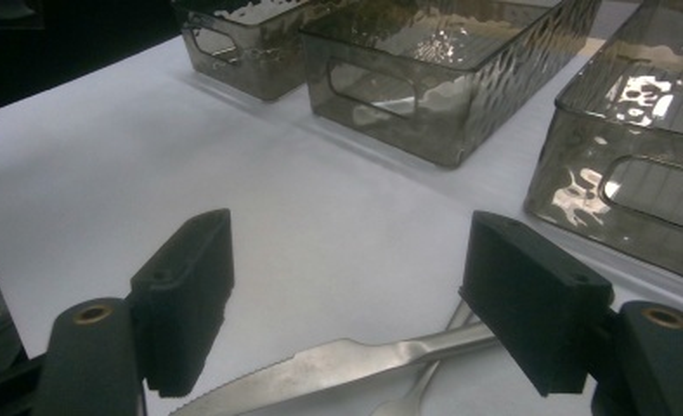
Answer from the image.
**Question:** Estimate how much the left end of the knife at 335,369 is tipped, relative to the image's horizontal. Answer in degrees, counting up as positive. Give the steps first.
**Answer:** Ends: left 172,406; right 493,331
Result: -13

